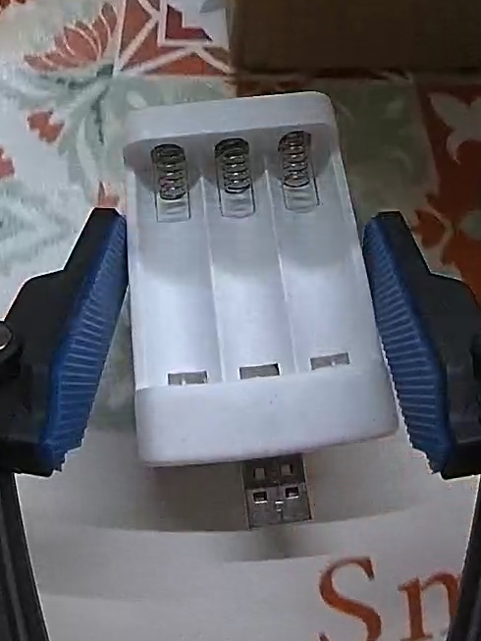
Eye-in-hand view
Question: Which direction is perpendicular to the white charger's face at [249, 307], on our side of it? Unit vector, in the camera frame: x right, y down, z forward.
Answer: x=-0.01, y=-0.28, z=-0.96

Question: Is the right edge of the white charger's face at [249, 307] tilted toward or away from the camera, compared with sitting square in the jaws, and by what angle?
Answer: Toward by 1°.

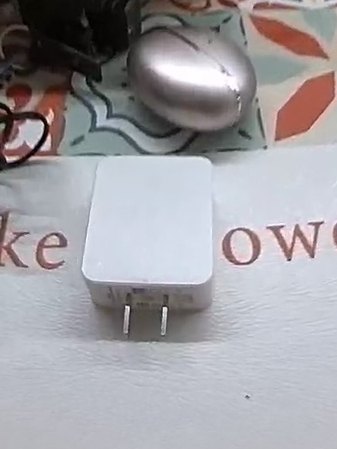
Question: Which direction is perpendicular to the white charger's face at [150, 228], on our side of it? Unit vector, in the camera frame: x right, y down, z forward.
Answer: x=-0.06, y=-0.53, z=-0.85

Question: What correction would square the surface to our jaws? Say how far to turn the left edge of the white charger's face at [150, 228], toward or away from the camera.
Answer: Turn it toward the camera by 3°.

